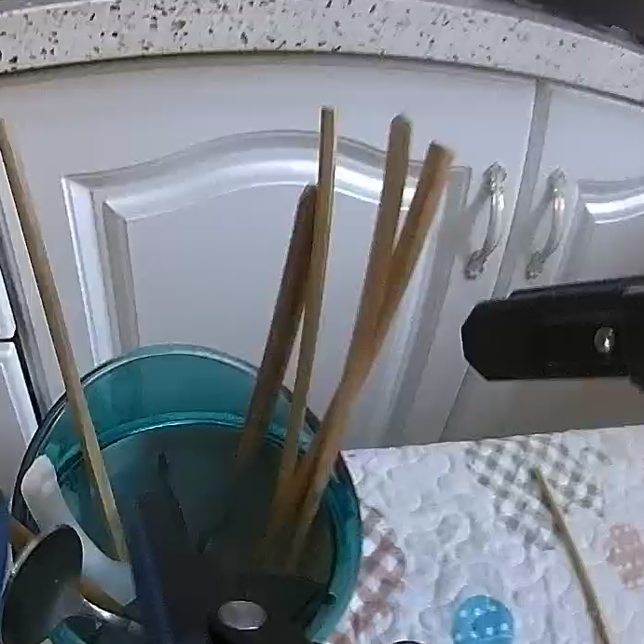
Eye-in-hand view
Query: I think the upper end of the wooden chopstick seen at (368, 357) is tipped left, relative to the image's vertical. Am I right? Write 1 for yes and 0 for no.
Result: 0
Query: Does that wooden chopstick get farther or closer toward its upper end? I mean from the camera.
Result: closer
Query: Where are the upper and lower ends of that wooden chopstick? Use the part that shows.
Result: (437, 143) and (271, 561)
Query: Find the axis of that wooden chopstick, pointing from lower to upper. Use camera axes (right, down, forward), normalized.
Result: x=0.33, y=-0.90, z=-0.28
